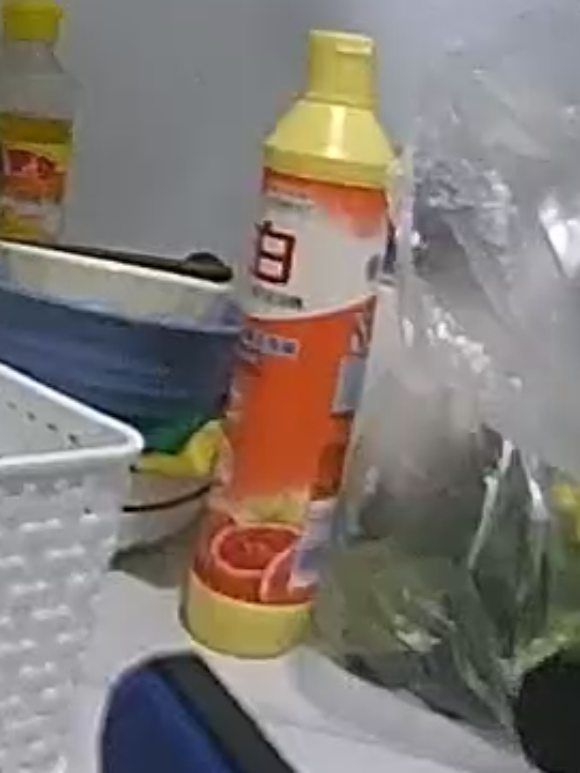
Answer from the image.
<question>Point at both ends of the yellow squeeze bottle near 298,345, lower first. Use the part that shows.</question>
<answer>224,654 and 344,32</answer>
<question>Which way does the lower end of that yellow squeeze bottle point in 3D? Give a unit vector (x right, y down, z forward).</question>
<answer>[-0.20, 0.96, 0.20]</answer>
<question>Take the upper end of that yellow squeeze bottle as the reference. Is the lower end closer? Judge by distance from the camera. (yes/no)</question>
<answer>No.</answer>
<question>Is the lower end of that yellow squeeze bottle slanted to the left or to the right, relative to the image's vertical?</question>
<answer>Left.</answer>
